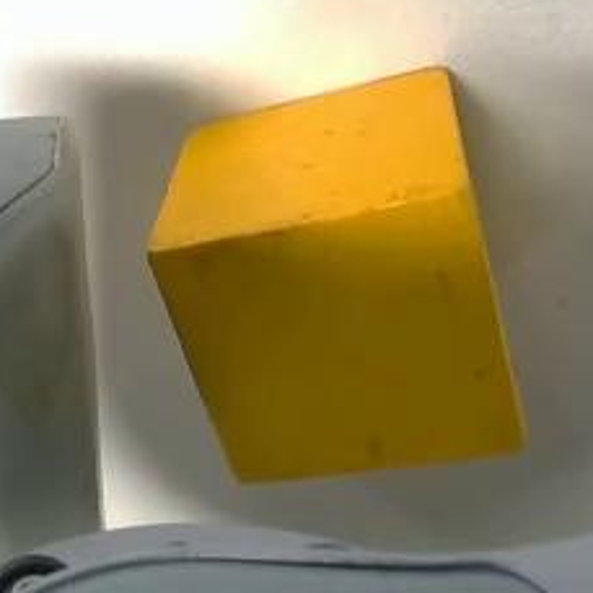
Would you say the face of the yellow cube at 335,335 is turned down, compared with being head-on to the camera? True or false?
True

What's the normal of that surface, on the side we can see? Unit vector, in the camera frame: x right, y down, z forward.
[-0.01, 0.47, -0.88]

